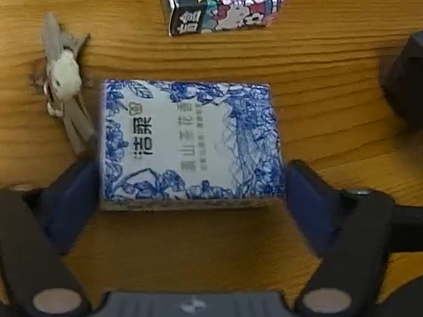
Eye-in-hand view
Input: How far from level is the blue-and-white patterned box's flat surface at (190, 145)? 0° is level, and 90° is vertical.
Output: 1°.
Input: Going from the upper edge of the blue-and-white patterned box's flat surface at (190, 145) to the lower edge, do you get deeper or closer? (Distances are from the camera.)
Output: Closer.
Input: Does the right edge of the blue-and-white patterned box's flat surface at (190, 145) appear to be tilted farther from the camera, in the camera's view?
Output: Yes.
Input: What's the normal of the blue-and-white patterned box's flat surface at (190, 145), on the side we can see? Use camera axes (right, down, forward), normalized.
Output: (0.18, -0.37, -0.91)
